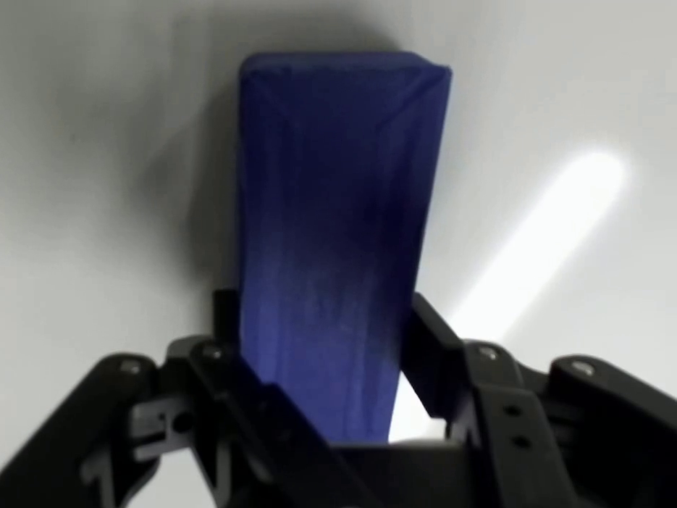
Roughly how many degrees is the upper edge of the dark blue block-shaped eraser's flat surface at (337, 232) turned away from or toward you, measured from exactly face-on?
toward me by 19°
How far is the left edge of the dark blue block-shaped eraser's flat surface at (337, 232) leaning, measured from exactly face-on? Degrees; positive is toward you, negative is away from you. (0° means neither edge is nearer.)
12
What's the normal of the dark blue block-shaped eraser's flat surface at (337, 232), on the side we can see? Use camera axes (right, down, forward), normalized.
[0.20, 0.36, -0.91]
